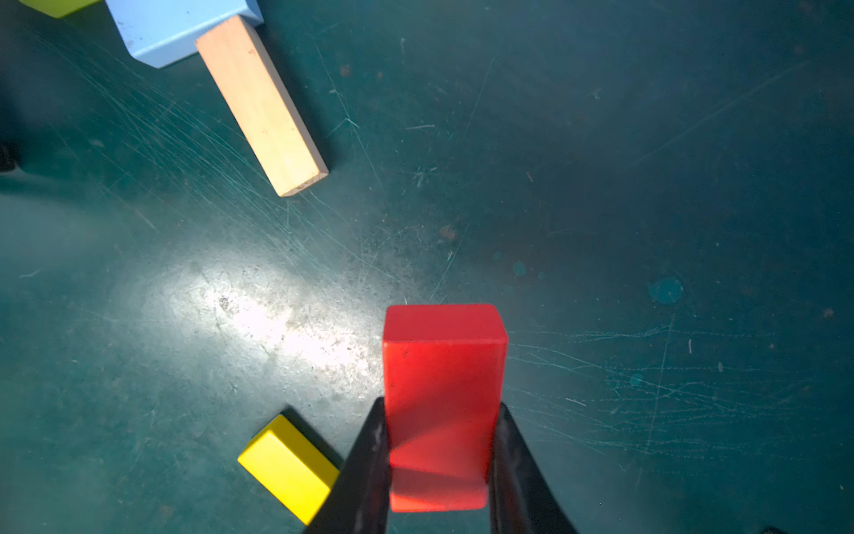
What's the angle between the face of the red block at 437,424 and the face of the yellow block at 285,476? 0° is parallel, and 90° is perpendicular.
11°
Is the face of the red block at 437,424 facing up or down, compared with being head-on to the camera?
down
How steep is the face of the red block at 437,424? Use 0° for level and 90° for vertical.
11°
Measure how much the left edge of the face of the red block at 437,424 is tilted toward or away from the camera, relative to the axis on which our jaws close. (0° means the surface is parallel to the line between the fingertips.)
toward by 1°
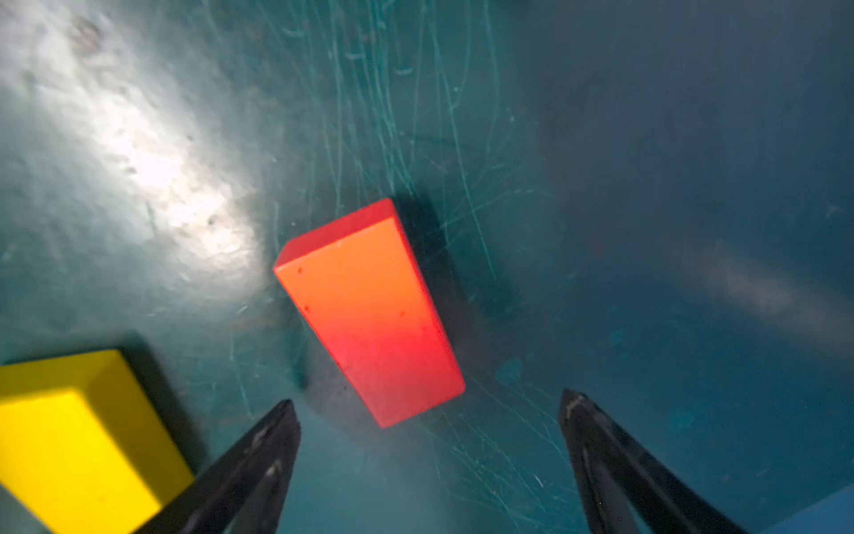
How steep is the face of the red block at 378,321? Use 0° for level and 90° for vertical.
3°
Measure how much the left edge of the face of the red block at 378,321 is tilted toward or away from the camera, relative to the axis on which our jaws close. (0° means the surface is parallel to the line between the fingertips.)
toward by 9°
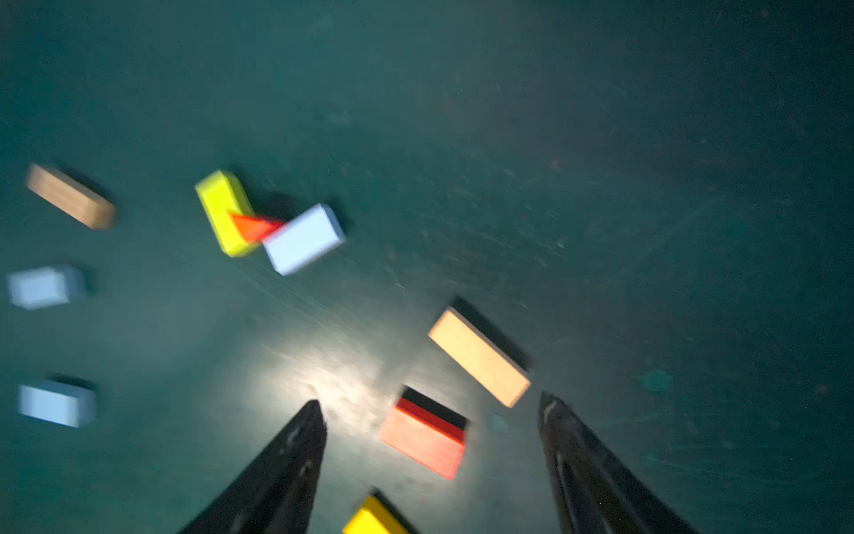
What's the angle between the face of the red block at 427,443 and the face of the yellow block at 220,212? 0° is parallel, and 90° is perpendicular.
1°
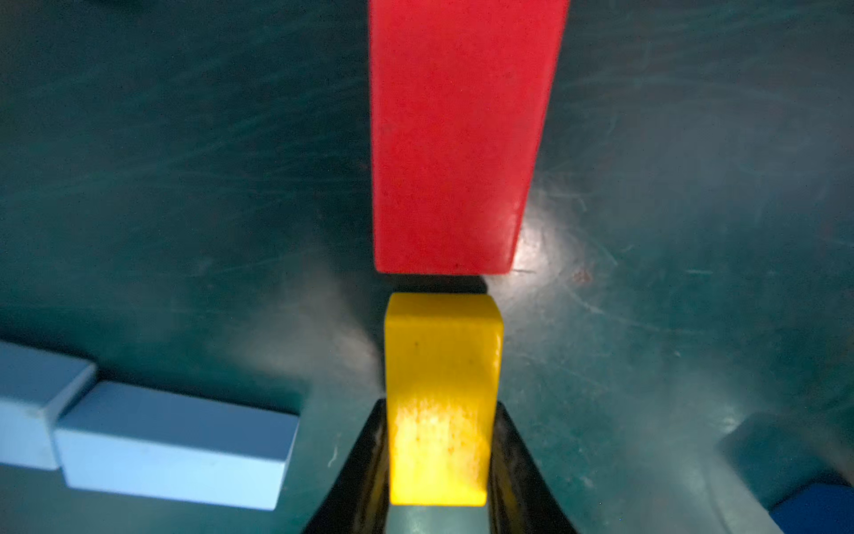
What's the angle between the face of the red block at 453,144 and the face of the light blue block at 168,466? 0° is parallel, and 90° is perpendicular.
2°
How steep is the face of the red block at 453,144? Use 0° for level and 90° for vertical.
2°
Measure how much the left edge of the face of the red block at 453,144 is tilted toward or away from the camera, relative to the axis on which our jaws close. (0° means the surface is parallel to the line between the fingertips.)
toward by 2°
